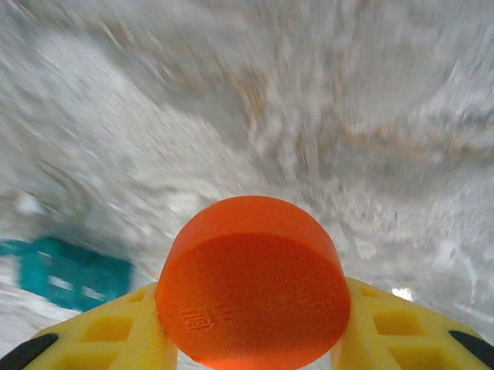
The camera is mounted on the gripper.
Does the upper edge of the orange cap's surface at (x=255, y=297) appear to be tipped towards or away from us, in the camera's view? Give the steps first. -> Normal (right, down, forward): [0.01, 0.36, -0.93]
Result: Towards.
